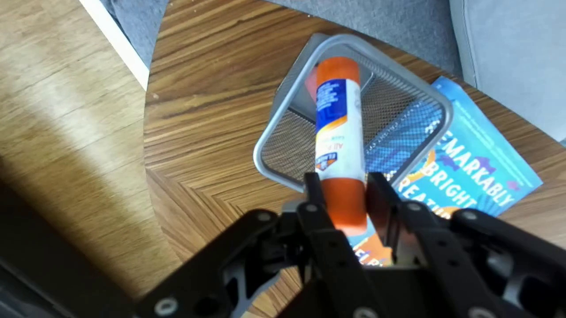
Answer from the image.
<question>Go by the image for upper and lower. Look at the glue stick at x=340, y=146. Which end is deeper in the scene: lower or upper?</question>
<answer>upper</answer>
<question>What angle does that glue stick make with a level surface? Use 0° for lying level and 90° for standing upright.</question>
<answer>57 degrees</answer>
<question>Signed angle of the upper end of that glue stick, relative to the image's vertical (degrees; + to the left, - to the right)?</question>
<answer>4</answer>
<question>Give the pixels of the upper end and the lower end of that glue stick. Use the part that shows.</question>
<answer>x=334, y=57 and x=346, y=235</answer>
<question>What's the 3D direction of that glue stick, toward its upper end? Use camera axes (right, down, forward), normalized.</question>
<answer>[0.02, -0.90, 0.45]</answer>
